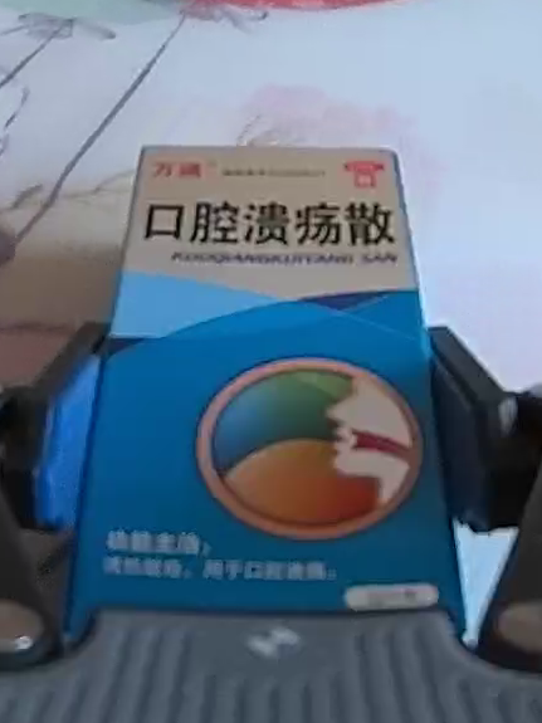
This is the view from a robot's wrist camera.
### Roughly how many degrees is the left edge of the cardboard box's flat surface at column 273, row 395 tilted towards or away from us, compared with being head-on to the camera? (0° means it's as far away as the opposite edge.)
1 degree away

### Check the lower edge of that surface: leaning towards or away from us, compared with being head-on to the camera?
towards

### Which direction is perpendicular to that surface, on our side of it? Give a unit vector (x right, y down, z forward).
x=-0.02, y=-0.61, z=-0.79

